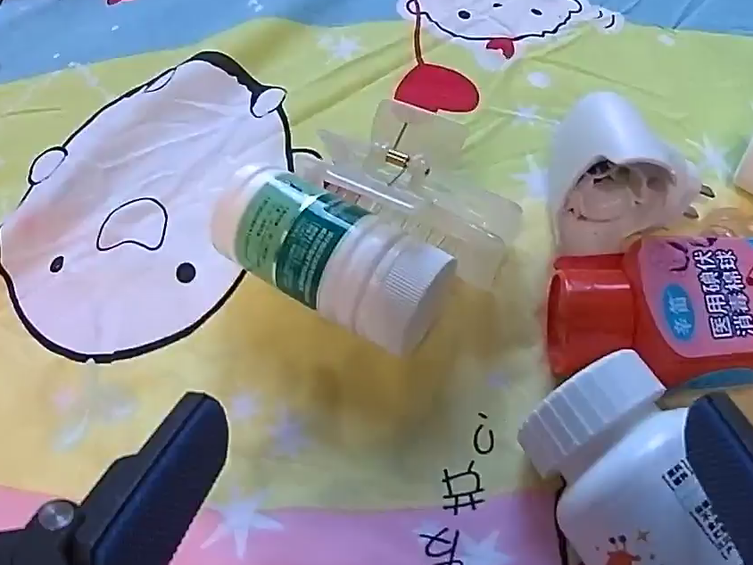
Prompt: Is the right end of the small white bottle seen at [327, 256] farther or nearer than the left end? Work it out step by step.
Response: Ends: right [435, 317]; left [222, 192]
Axis, left to right (right, down, forward): [0.83, 0.47, -0.29]
Result: Nearer.

